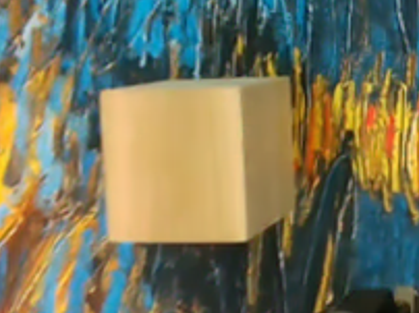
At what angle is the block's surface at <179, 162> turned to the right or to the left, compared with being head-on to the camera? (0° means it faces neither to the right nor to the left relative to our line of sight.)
To the left by 25 degrees
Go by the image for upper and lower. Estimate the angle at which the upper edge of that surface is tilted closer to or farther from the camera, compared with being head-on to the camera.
Closer to the camera by 9 degrees
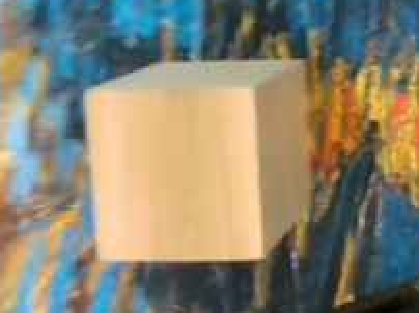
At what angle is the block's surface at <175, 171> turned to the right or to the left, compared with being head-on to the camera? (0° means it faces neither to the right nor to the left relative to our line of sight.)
To the left by 23 degrees
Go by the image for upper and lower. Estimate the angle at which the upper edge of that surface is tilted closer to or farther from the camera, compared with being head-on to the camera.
Closer to the camera by 16 degrees
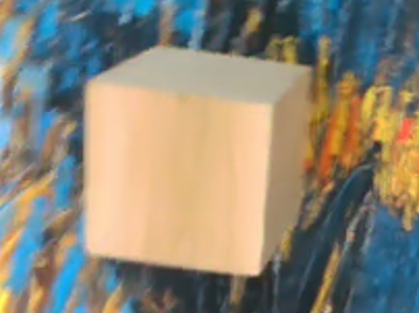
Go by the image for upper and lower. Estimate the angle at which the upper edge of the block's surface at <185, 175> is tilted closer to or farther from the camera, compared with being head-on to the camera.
Closer to the camera by 20 degrees
